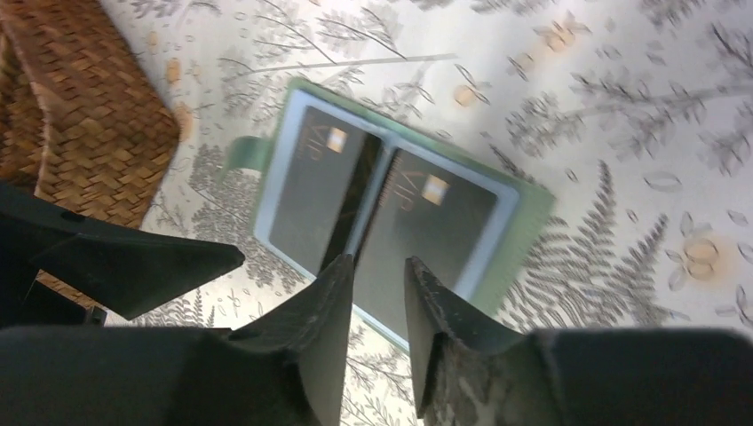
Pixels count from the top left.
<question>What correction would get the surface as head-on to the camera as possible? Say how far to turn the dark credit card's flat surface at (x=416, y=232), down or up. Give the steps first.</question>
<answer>Normal (right, down, forward): x=-0.53, y=0.14, z=-0.84
Result: turn it up by 12°</answer>
